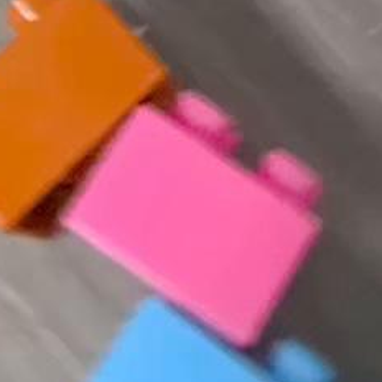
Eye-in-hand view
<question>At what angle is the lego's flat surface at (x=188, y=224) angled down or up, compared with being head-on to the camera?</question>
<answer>Up by 4°</answer>
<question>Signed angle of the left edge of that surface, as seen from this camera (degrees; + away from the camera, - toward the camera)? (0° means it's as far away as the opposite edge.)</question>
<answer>7</answer>
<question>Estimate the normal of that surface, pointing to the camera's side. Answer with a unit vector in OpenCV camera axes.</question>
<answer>[-0.12, -0.09, -0.99]</answer>
